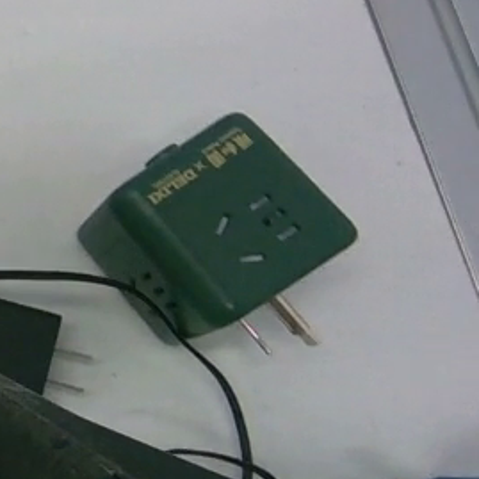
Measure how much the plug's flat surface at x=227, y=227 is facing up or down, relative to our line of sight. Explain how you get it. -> Normal (right, down, forward): x=0.40, y=-0.26, z=-0.88
Result: up by 17 degrees
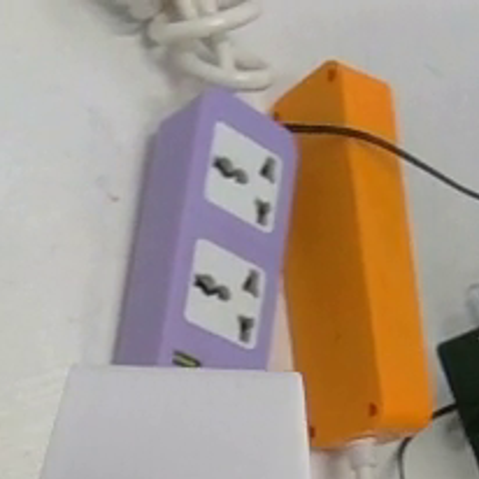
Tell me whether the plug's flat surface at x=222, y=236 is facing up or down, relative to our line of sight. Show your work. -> Normal (right, down, forward): x=0.62, y=-0.31, z=-0.72
Result: up
